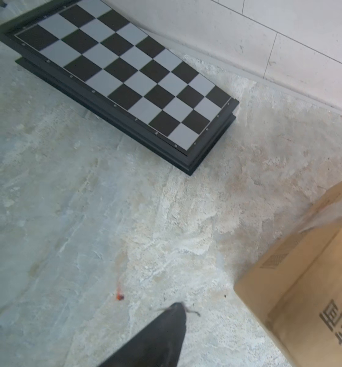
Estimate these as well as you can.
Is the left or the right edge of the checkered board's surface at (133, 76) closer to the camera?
Right.
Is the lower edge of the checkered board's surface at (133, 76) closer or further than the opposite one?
Closer.
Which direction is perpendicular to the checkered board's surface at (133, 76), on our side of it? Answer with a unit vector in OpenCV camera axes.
[-0.13, -0.34, -0.93]
